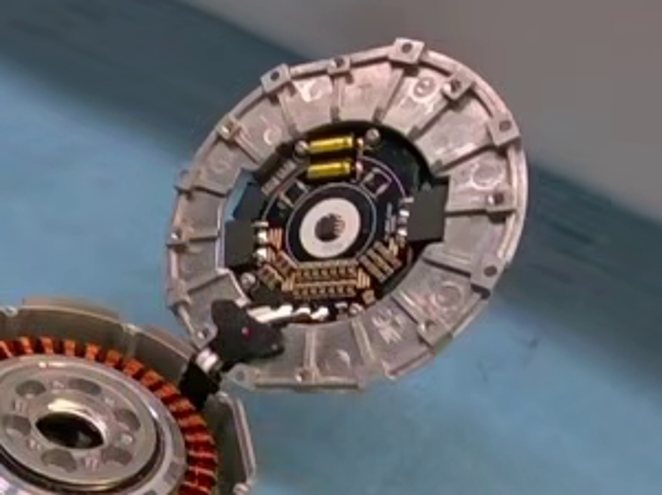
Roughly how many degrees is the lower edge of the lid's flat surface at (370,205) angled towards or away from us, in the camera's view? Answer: Towards by 19 degrees.
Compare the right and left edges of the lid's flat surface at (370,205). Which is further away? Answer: Left.
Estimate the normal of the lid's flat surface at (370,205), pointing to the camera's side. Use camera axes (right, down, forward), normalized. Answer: [-0.27, -0.28, -0.92]
